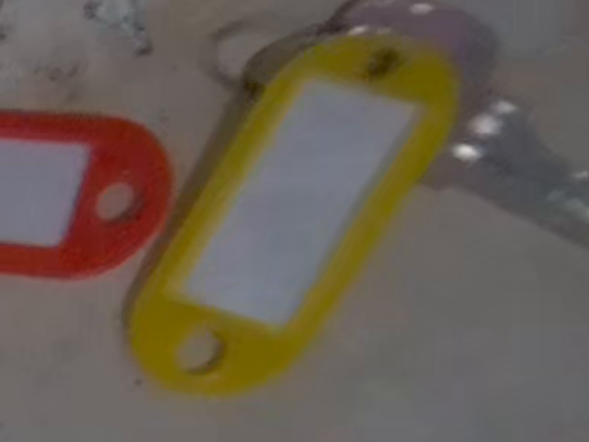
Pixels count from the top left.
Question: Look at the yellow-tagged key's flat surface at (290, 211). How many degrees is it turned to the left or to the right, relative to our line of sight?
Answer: To the right by 23°.

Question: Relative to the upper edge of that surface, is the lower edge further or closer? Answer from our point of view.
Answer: Closer.

